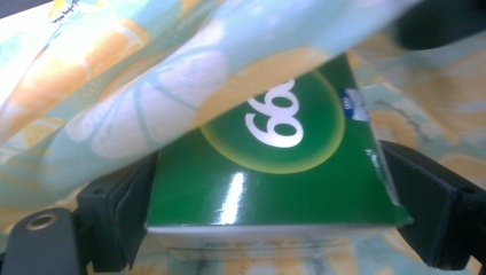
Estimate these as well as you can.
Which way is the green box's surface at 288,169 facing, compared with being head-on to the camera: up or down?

up

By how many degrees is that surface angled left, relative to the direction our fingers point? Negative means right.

-8

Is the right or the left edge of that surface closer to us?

left

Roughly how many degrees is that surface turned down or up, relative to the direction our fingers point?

up by 41 deg

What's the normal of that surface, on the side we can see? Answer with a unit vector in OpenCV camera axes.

x=0.11, y=-0.39, z=-0.91

